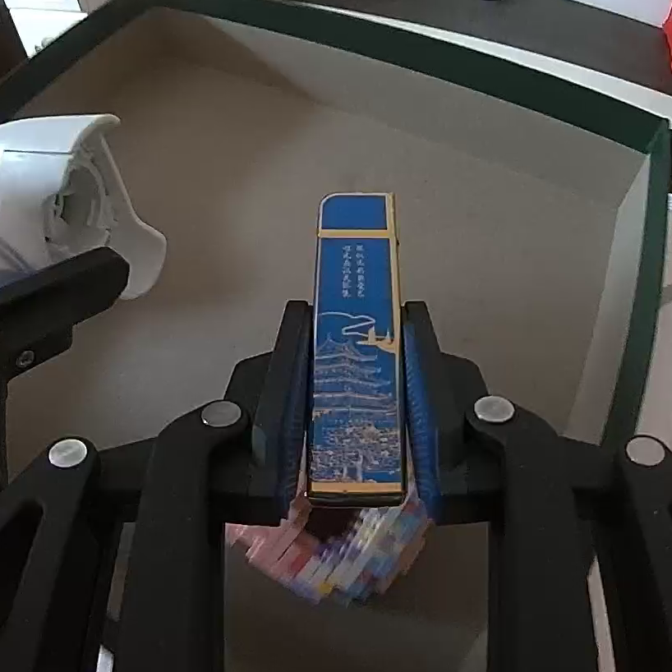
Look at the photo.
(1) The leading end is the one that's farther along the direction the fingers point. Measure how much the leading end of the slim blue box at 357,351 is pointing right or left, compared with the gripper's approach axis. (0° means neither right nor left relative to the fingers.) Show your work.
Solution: Ends: upper 355,193; lower 358,506
Axis, lower to upper (right, down, forward): [0.02, -0.86, 0.50]
Fingers: [0.03, -0.52, 0.86]
Result: 0°
